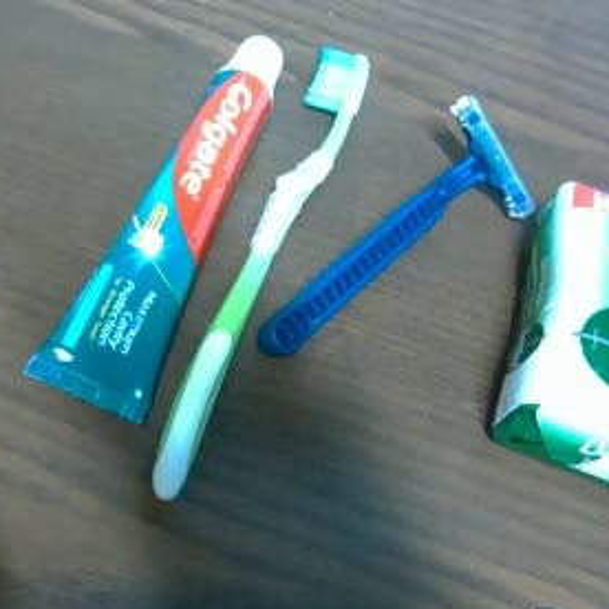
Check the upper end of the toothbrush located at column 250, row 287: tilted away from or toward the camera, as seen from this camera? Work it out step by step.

Ends: upper column 366, row 57; lower column 146, row 491
Axis, lower to upper (right, down, forward): [0.31, -0.72, 0.62]
Result: Away.

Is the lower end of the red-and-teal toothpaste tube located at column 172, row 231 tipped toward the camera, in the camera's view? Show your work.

Ends: lower column 83, row 404; upper column 270, row 39
Axis, upper to lower (right, down, forward): [-0.32, 0.80, -0.52]
Result: Yes.

